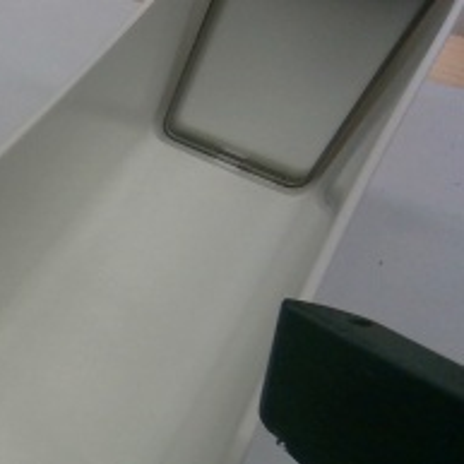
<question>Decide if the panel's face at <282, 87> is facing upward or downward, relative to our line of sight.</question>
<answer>Downward.</answer>
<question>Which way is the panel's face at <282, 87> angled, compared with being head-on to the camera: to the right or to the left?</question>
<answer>To the left.</answer>
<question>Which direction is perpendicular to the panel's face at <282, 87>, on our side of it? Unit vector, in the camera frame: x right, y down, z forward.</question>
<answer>[-0.27, 0.45, -0.85]</answer>
